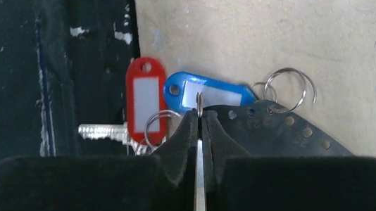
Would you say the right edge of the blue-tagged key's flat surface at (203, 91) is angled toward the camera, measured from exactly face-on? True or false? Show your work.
Normal (right, down, forward): (-0.28, 0.16, -0.95)
Result: True.
